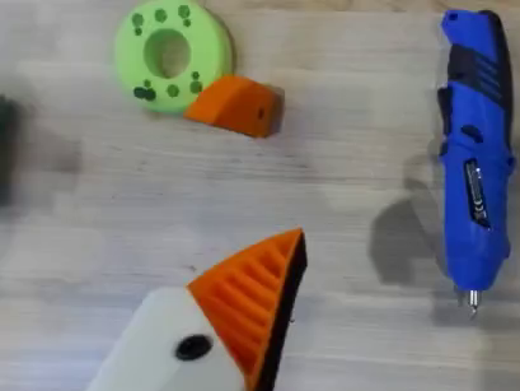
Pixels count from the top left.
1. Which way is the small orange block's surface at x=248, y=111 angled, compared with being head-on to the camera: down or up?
down
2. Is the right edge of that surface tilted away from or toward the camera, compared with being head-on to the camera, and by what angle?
away from the camera by 63°
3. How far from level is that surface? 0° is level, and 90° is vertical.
87°
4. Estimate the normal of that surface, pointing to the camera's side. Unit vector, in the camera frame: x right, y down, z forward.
x=0.89, y=0.23, z=-0.40
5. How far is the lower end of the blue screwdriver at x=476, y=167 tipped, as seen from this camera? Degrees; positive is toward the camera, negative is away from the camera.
5
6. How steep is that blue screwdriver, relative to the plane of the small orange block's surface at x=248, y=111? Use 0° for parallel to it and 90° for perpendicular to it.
14°
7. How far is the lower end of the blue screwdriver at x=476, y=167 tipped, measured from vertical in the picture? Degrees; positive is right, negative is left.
0
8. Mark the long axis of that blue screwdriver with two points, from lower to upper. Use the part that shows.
x=475, y=315 and x=477, y=8
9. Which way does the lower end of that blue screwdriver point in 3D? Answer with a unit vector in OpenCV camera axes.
x=0.00, y=1.00, z=-0.01
